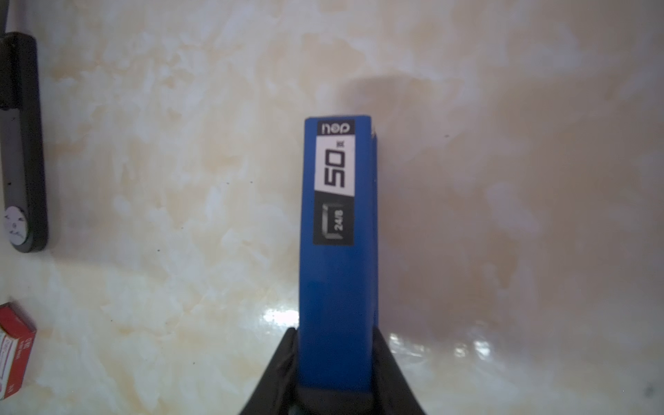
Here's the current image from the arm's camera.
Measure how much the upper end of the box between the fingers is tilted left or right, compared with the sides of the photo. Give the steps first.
Ends: upper (335,116); lower (334,391)
Result: 0 degrees.

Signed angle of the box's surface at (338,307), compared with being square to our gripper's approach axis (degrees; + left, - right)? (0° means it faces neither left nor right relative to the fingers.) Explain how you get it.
Normal (right, down, forward): [-0.13, -0.05, -0.99]
Fingers: [-0.02, -0.45, 0.89]
Result: 10

